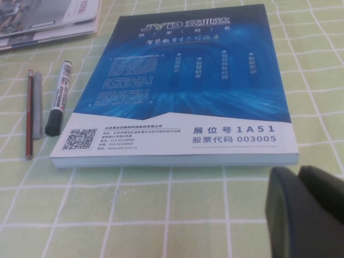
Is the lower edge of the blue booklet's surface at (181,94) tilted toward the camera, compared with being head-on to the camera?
Yes.
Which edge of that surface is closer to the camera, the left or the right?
Right.
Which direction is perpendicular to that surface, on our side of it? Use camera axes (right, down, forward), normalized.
x=-0.14, y=-0.73, z=-0.67
